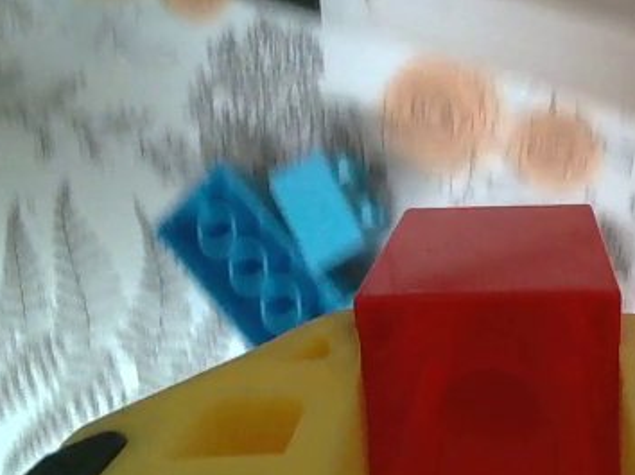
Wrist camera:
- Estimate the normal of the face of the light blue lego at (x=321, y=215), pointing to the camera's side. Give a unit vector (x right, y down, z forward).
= [-0.33, 0.02, -0.94]
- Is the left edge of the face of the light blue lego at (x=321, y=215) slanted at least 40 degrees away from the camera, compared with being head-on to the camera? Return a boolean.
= false
